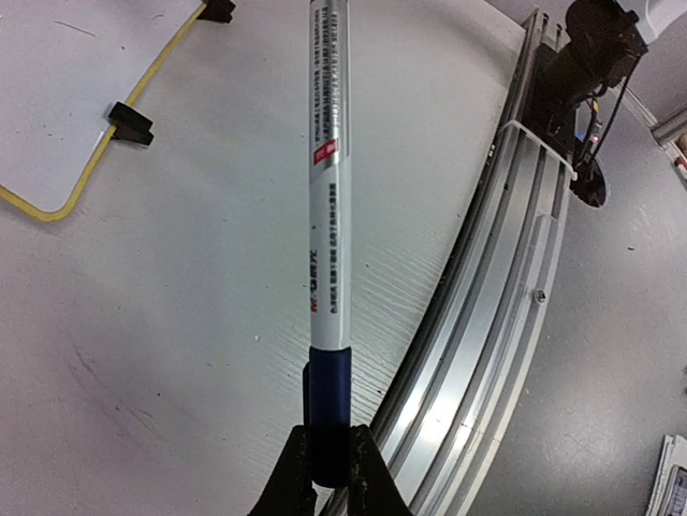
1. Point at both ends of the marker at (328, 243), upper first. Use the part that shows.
(330, 0) and (328, 486)
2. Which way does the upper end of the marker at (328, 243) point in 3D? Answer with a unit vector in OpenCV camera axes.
(0.00, -1.00, -0.05)
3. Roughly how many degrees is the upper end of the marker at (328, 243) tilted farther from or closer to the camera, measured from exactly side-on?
1° closer
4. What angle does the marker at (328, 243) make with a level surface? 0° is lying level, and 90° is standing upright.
20°
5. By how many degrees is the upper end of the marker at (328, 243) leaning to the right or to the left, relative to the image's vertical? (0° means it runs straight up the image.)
0°
